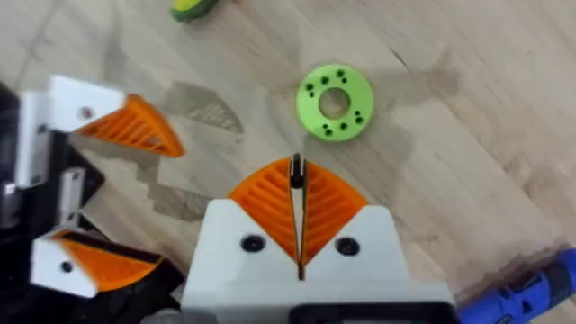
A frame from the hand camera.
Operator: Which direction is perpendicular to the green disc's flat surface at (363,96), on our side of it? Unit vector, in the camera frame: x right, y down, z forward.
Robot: (-0.11, 0.27, -0.96)
